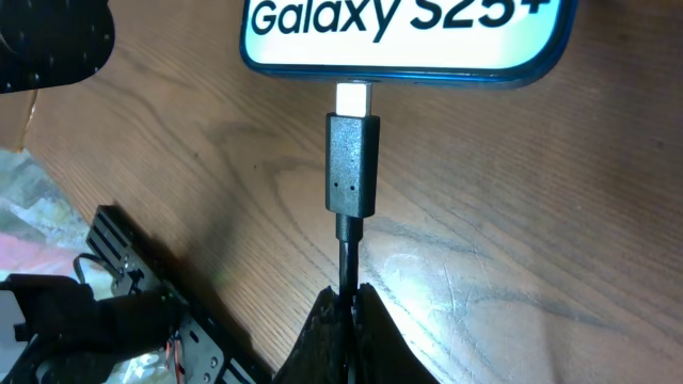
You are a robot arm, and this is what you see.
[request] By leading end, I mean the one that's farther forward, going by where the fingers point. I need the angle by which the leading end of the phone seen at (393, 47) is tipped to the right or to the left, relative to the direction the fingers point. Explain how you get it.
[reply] Ends: left (239, 41); right (564, 55)
Axis, right to left (right, down, forward): [-0.86, -0.23, 0.45]
Fingers: [0.00, -0.42, 0.91]
Result: 59 degrees to the left
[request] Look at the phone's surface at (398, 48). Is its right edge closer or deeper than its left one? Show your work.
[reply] Normal (right, down, forward): [-0.46, -0.01, -0.89]
Result: closer
